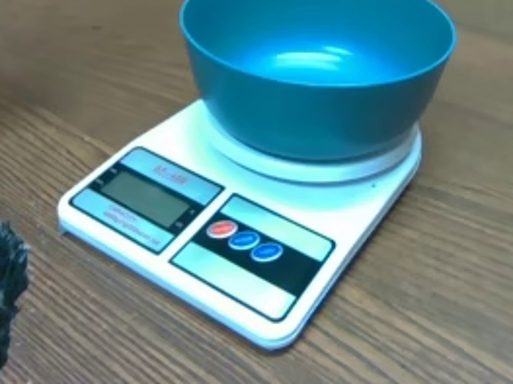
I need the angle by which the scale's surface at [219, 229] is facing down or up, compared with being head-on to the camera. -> up by 42 deg
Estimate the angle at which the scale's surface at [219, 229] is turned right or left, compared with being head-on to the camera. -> left by 5 deg
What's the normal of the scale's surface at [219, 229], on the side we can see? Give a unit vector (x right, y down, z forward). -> x=-0.03, y=-0.70, z=-0.71
